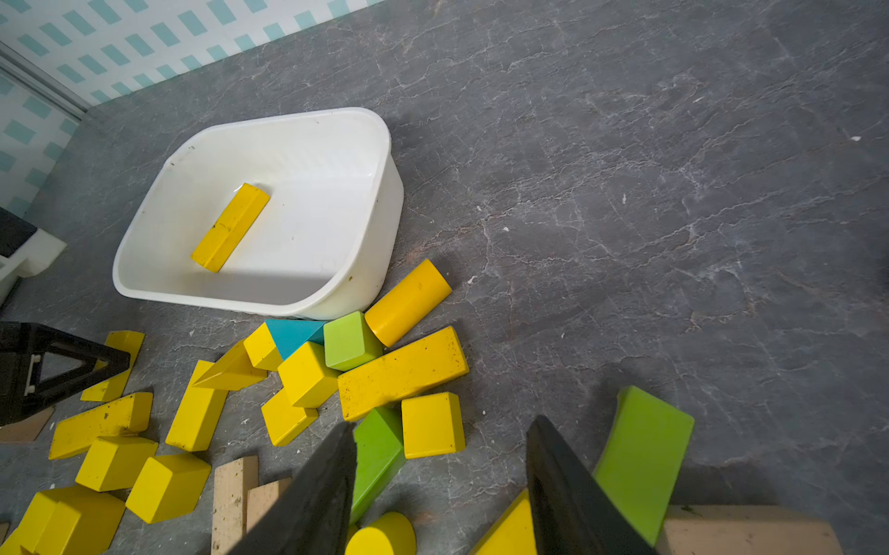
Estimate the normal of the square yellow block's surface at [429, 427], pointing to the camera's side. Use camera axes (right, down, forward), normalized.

[-0.26, -0.41, -0.87]

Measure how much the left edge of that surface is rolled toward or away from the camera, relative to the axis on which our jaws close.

16° away

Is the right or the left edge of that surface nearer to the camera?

Right

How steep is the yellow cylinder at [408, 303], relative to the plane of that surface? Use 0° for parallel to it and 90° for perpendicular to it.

3°

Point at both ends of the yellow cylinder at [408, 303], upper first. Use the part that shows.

[439, 272] and [376, 336]

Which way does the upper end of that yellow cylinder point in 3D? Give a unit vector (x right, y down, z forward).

[0.73, -0.68, 0.05]

